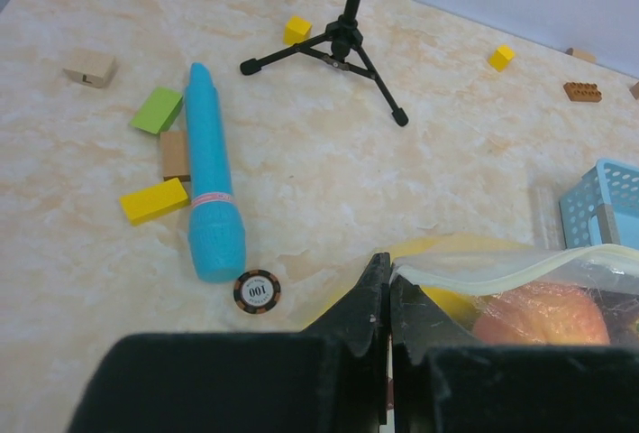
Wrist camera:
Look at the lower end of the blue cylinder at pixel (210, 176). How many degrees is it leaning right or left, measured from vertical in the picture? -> 8° right
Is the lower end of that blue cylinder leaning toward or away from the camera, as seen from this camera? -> Toward
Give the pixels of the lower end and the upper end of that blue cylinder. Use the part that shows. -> (225, 282) and (195, 63)
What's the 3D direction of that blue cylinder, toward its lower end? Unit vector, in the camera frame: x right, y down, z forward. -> x=0.23, y=0.86, z=-0.46
